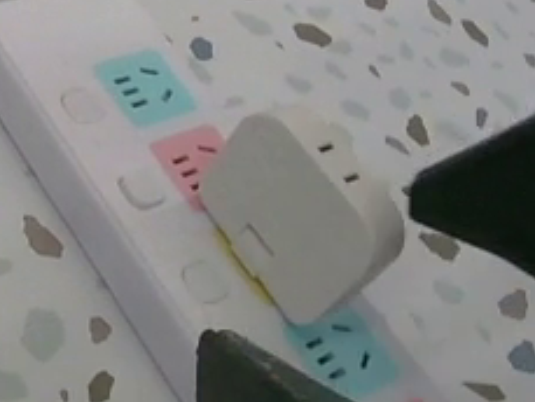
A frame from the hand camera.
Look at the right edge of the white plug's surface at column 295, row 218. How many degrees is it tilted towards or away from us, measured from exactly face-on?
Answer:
Towards by 43°.
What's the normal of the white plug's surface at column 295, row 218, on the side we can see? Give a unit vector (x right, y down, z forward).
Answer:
[-0.67, 0.27, -0.69]
